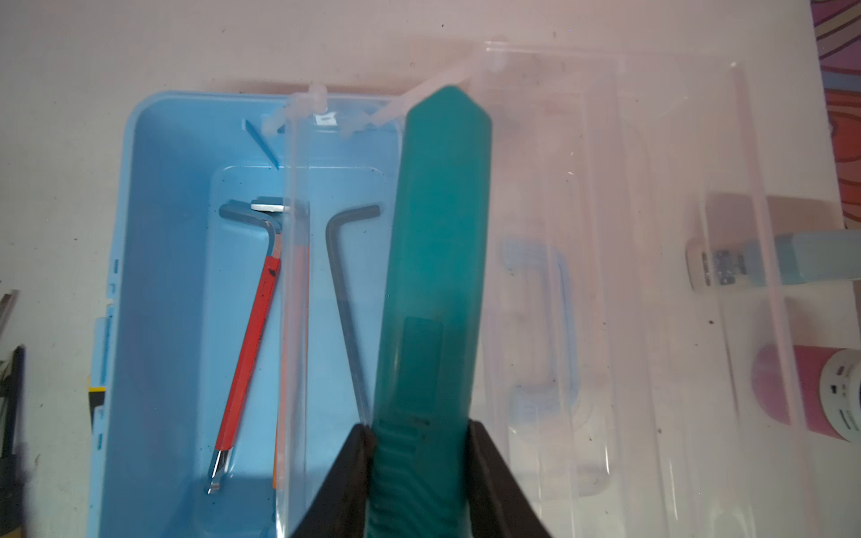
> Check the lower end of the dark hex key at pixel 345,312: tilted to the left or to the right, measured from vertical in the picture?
right
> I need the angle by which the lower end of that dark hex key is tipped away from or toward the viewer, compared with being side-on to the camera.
toward by 1°
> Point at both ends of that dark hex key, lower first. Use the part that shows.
366,425 and 326,205
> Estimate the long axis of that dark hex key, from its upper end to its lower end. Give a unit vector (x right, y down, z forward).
[0.22, 0.97, -0.09]
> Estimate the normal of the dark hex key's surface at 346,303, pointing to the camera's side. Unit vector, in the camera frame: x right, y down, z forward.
[0.13, -0.12, -0.98]
